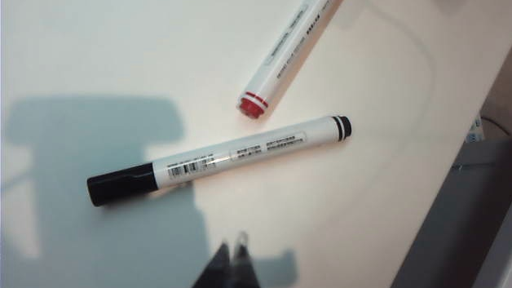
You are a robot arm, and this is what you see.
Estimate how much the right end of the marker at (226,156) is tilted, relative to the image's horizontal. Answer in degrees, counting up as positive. 15
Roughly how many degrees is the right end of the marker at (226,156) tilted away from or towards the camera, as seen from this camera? 8° away
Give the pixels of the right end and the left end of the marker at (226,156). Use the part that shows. (350,122) and (89,194)
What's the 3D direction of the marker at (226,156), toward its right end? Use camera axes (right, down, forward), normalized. (0.95, -0.25, 0.21)
